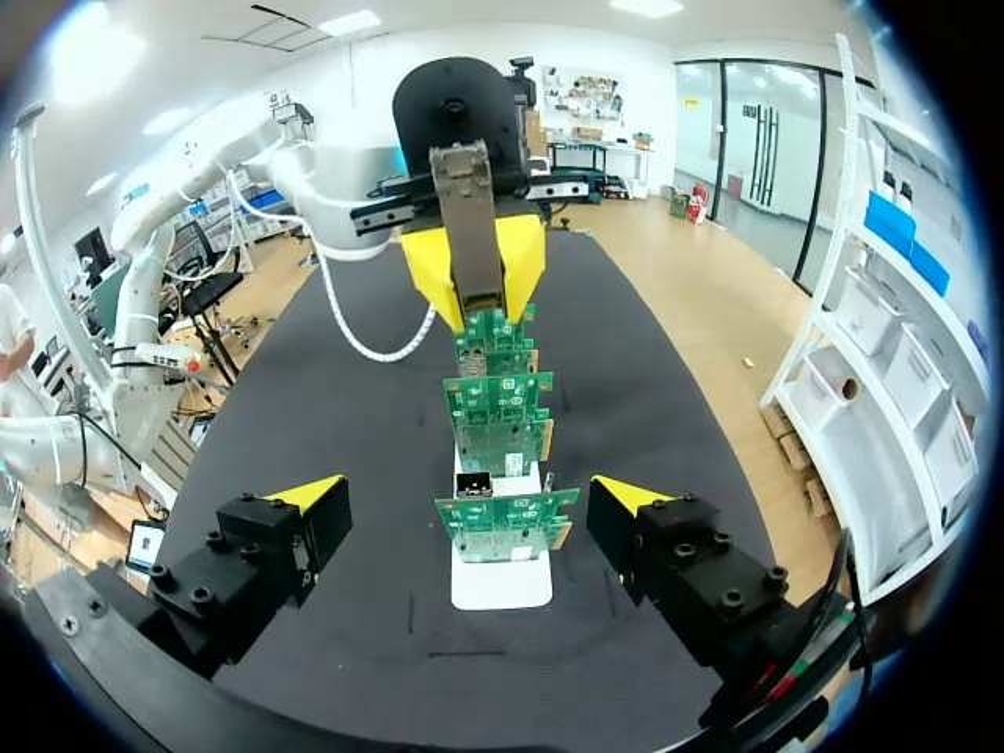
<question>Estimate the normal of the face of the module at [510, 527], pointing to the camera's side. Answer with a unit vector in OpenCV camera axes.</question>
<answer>[0.06, 0.69, -0.72]</answer>
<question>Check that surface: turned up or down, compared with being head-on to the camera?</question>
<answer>down</answer>
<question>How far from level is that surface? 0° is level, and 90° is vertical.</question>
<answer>90°</answer>
